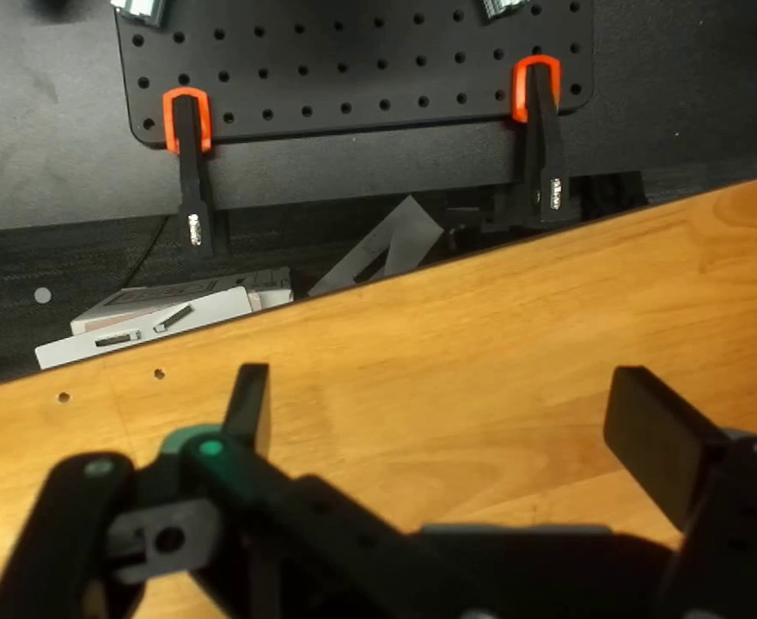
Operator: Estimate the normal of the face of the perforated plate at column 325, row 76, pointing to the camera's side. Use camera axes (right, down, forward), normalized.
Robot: [0.17, 0.15, -0.97]
